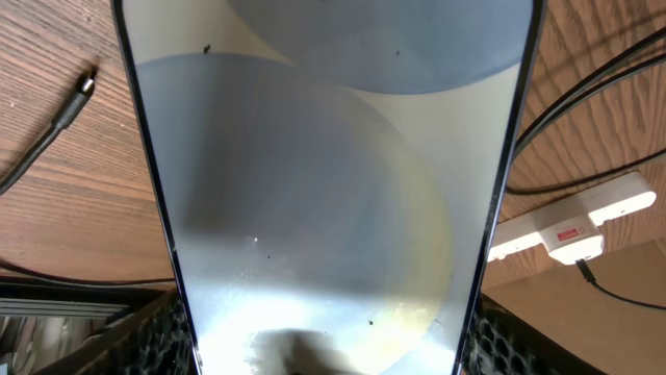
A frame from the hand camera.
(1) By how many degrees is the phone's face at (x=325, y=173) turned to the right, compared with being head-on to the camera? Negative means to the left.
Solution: -2
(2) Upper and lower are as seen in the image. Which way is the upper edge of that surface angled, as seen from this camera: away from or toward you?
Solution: Toward me
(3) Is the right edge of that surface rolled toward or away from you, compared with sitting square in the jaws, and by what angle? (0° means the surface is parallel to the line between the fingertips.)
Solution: 0°
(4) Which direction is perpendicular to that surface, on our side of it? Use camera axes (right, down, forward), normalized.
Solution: (-0.01, 0.39, -0.92)
